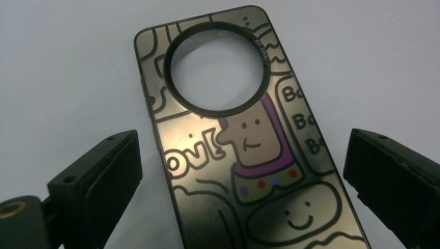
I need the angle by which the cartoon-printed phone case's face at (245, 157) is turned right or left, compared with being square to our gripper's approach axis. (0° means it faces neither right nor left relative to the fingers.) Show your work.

Normal (right, down, forward): (0.03, -0.28, -0.96)
Fingers: (0.00, -0.30, 0.95)
Result: right by 2 deg

